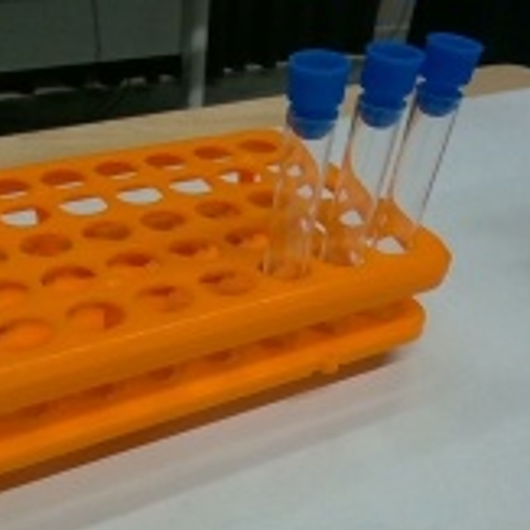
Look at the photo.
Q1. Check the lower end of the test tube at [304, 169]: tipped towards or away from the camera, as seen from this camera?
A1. Away.

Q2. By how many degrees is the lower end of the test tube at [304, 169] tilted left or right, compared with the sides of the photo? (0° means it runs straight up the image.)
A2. Left by 9 degrees.

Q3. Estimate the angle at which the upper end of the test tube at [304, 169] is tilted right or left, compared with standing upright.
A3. Left by 1 degree.

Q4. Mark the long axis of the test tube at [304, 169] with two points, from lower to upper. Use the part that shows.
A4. [288, 278] and [322, 49]

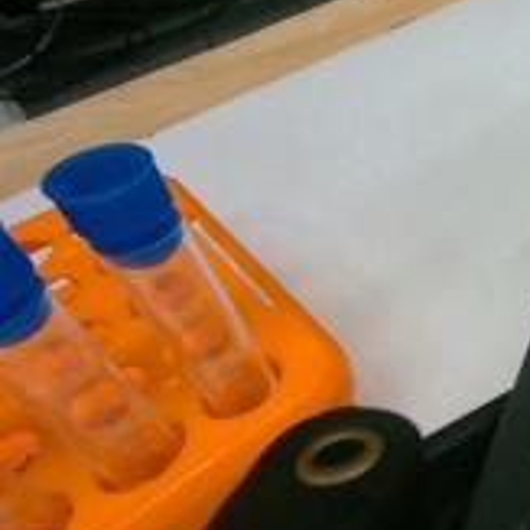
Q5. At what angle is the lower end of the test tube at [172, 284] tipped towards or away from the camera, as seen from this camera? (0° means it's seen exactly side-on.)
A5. Away by 45 degrees.

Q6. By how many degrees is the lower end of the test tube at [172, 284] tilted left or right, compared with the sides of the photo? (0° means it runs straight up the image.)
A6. Right by 34 degrees.

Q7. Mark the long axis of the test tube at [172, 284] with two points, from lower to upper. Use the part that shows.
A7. [254, 407] and [83, 151]

